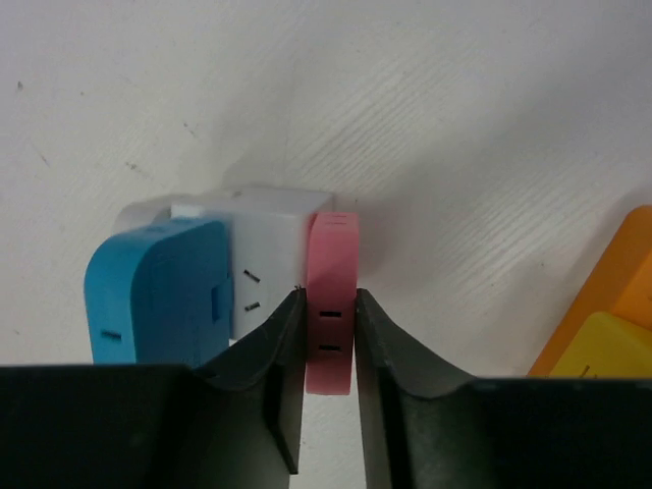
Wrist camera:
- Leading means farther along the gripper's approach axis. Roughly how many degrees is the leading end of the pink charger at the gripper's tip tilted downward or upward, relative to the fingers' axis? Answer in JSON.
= {"direction": "up", "degrees": 48}
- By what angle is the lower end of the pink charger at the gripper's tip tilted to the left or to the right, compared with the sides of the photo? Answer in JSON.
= {"direction": "left", "degrees": 2}
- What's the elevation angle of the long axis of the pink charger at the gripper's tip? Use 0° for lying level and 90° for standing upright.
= 5°.
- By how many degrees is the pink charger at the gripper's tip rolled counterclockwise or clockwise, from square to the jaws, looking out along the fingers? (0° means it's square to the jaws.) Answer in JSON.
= {"direction": "CW", "degrees": 2}
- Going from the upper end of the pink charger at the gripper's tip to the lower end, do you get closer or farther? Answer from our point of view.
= Farther.
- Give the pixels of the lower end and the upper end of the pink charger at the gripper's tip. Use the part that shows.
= (328, 394) and (334, 212)
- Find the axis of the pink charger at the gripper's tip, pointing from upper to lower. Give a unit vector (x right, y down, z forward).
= x=-0.03, y=0.99, z=0.14
